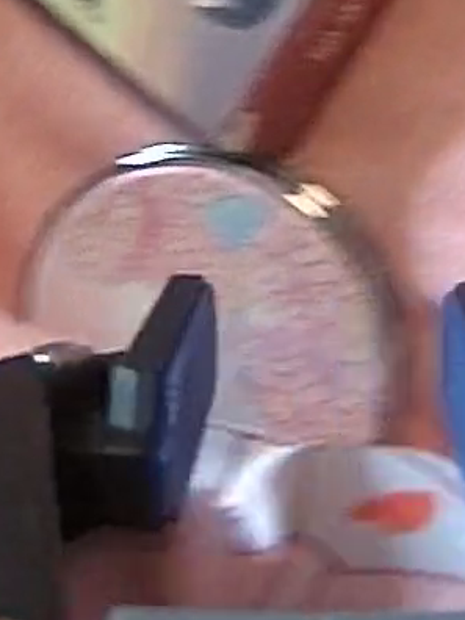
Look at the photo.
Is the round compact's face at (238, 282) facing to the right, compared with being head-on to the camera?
nope
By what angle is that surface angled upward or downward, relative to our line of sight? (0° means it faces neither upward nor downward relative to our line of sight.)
downward by 1°
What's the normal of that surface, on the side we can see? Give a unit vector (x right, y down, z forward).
x=-0.41, y=0.04, z=-0.91
